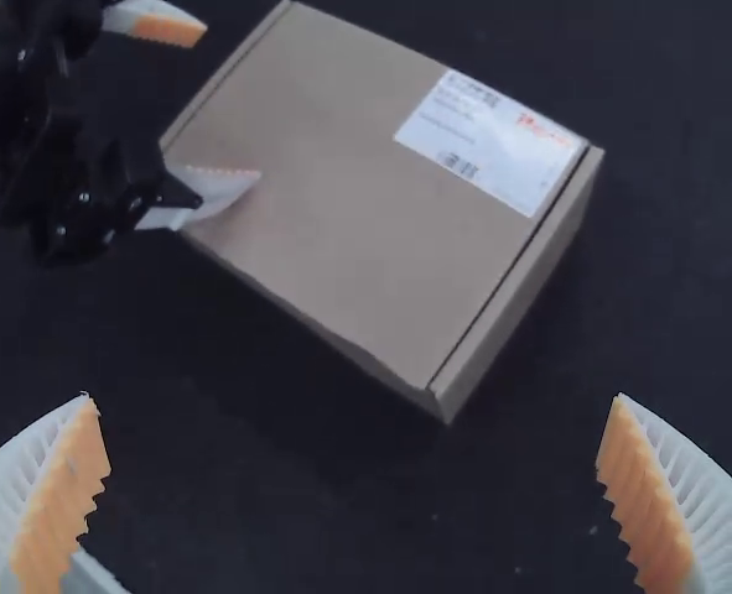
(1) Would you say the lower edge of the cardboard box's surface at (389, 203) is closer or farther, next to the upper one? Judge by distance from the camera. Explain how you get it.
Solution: Normal (right, down, forward): x=-0.19, y=-0.30, z=-0.93
Result: closer
